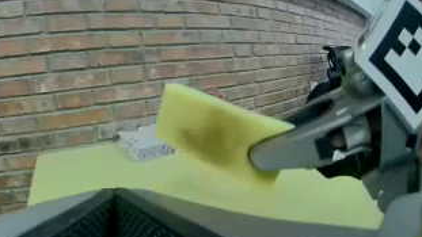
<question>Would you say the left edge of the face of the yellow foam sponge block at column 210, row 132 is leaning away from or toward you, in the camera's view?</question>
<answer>Away</answer>
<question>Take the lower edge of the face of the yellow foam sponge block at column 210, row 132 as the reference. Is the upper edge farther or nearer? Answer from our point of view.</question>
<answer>Nearer</answer>
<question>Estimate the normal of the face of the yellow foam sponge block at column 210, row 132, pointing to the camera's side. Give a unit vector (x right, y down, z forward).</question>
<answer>(-0.23, 0.17, -0.96)</answer>
